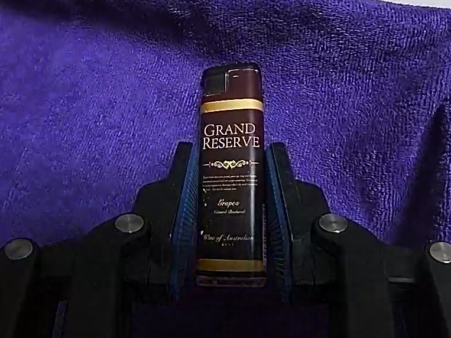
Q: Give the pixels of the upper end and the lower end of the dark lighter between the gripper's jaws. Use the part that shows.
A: [232, 63] and [228, 287]
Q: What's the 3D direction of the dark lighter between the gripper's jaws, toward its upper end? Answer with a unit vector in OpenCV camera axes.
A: (0.02, -0.97, 0.24)
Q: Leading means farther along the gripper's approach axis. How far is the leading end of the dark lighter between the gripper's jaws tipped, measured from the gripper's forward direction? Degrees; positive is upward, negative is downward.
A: 45
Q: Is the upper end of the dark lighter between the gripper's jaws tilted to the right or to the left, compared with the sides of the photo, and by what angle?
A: 1 deg right
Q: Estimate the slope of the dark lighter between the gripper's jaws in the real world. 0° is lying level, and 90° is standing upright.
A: 1 deg
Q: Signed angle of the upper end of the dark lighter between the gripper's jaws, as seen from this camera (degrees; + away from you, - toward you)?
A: 14
